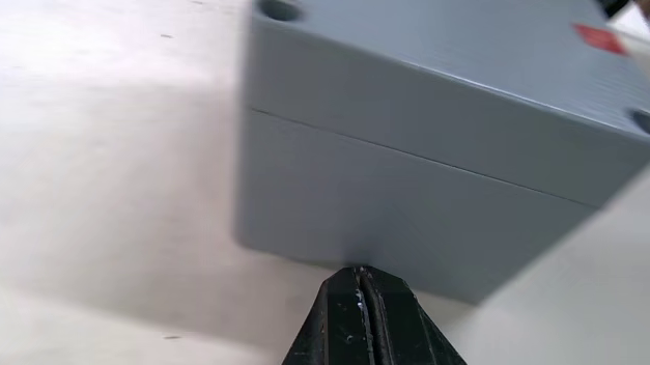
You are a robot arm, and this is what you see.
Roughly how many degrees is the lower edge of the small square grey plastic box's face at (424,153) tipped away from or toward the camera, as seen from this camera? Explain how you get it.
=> Normal (right, down, forward): [-0.09, 0.66, -0.74]
Result: 38 deg away from the camera
